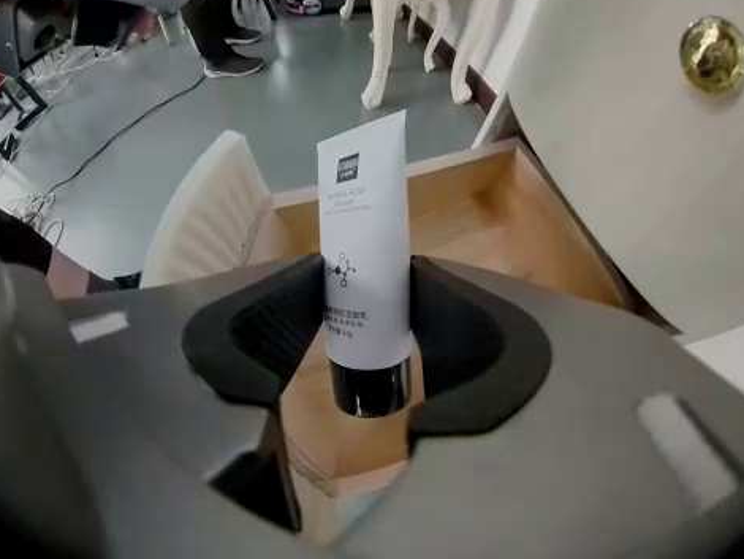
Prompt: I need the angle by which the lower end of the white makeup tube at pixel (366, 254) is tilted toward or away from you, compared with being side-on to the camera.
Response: away from me by 13 degrees

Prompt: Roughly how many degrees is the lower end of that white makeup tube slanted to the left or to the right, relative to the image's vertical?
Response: 0 degrees

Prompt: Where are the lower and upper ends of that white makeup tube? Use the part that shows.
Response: (367, 417) and (365, 112)

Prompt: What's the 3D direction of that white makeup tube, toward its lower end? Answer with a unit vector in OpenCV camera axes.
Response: [0.01, 0.97, 0.25]

